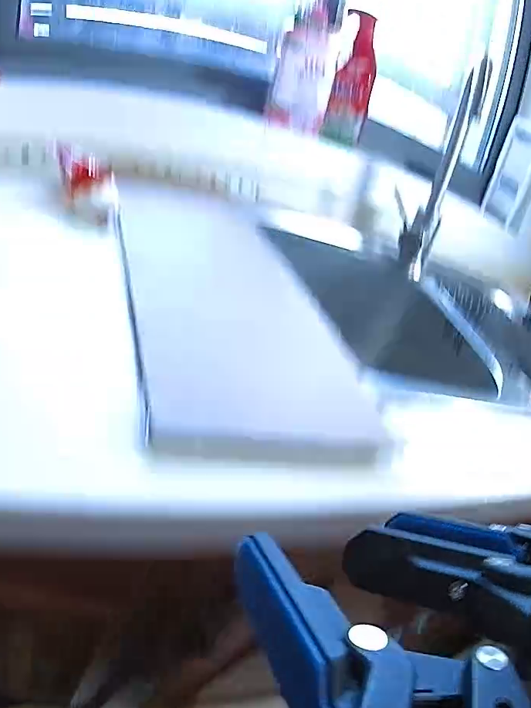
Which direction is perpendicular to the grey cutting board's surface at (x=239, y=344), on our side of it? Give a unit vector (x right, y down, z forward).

[0.34, -0.79, -0.51]

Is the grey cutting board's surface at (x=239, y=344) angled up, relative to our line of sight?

Yep.

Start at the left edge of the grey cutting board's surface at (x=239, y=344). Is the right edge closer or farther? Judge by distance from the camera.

Farther.

